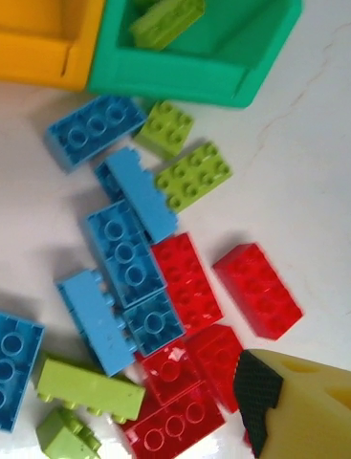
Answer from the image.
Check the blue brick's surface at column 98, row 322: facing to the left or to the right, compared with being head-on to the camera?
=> To the right.
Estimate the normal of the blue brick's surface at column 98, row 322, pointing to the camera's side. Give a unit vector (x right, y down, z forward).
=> [0.44, -0.12, -0.89]
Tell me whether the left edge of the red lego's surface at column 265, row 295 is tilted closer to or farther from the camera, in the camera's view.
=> Closer to the camera.
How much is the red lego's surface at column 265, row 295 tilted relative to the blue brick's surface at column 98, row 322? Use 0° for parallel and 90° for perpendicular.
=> 1 degree.
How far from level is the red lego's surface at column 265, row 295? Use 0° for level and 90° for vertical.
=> 3 degrees.
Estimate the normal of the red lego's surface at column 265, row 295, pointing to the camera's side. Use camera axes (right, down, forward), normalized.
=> [0.43, -0.14, -0.89]
